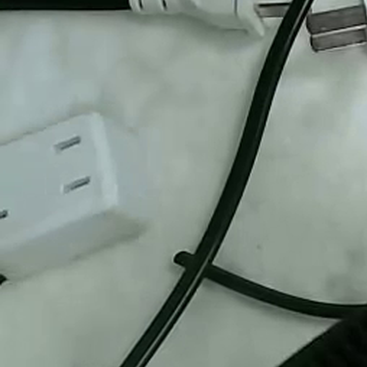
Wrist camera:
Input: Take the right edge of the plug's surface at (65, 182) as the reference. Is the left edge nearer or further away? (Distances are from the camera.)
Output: further away
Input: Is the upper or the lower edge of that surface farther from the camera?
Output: the upper edge
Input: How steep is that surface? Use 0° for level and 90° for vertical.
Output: 2 degrees
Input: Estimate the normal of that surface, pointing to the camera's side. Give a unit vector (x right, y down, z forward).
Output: (-0.38, -0.30, -0.87)
